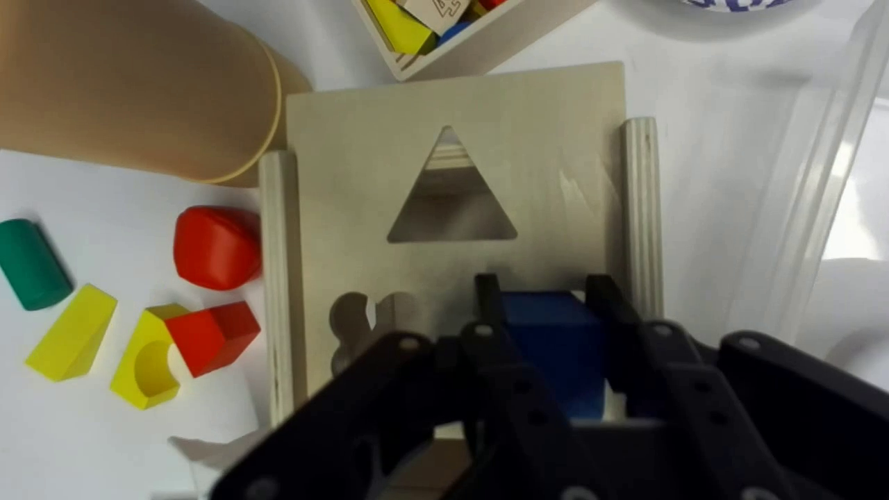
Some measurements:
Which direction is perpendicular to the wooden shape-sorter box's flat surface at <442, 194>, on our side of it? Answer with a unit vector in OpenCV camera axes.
(-0.17, 0.07, -0.98)

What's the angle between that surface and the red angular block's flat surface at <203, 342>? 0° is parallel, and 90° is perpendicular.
6 degrees

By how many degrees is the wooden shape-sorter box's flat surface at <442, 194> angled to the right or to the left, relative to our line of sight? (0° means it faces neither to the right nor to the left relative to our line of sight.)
10 degrees to the left

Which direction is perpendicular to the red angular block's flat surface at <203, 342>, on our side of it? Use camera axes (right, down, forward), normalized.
(-0.14, -0.03, -0.99)

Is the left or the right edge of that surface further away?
the left edge

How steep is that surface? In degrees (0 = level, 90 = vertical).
5 degrees

